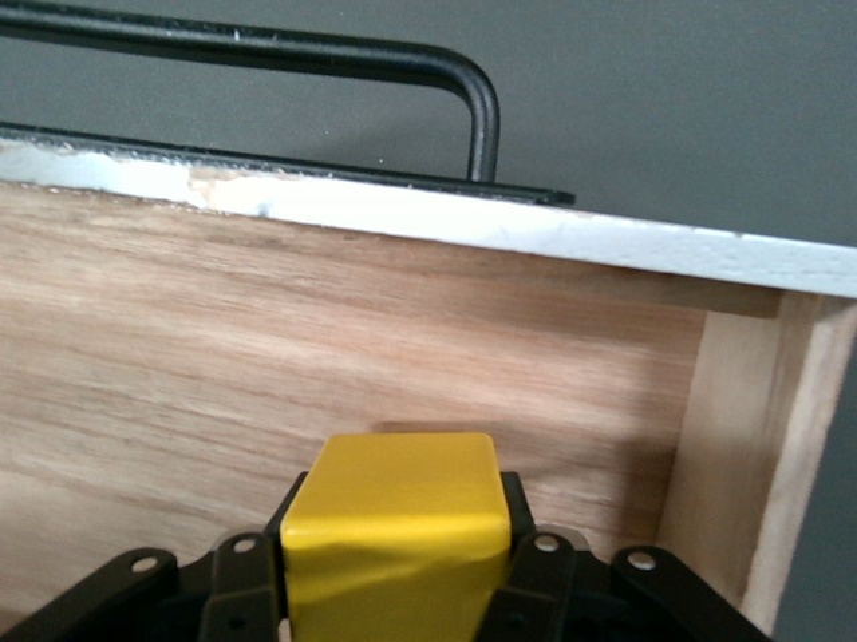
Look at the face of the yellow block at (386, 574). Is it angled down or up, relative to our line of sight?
Down
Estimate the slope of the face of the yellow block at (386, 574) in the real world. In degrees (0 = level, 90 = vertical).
6 degrees
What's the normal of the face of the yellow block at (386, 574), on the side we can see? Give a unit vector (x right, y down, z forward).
x=0.03, y=0.19, z=-0.98
